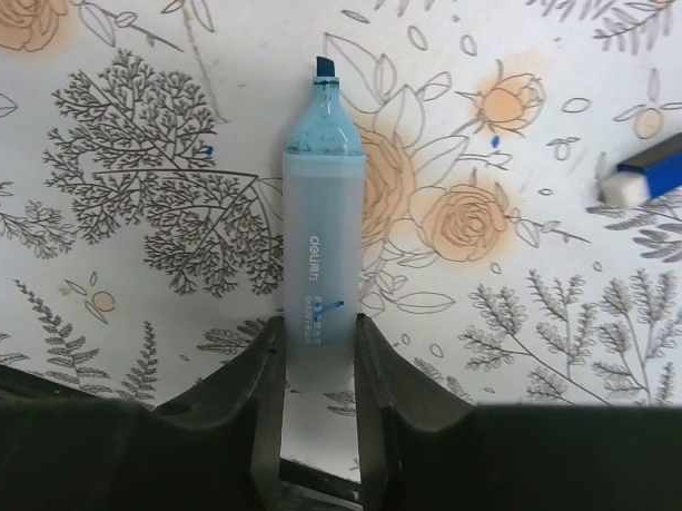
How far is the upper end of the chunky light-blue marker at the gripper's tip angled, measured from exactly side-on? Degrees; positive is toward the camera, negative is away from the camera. 16
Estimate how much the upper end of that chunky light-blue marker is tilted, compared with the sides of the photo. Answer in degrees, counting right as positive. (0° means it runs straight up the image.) 1
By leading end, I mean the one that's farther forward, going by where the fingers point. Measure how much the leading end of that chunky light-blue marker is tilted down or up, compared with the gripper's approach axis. 59 degrees up
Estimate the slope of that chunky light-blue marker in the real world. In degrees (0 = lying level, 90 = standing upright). 1 degree
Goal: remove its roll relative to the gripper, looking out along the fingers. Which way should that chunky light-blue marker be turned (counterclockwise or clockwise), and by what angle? turn it 2 degrees counterclockwise
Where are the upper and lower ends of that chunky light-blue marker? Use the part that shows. <327, 57> and <319, 391>
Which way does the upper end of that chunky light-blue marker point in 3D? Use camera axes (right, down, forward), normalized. (0.04, -0.96, -0.29)
